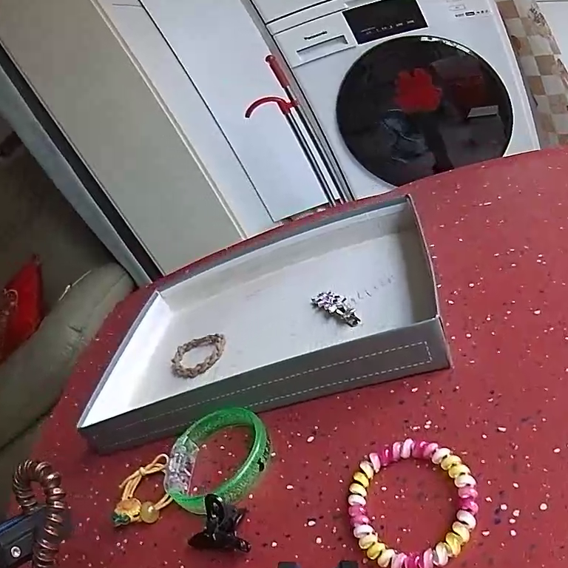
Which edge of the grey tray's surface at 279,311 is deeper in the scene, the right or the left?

left

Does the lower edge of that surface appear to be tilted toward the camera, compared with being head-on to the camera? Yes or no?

yes

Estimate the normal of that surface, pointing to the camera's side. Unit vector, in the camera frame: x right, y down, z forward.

x=-0.44, y=-0.80, z=-0.40

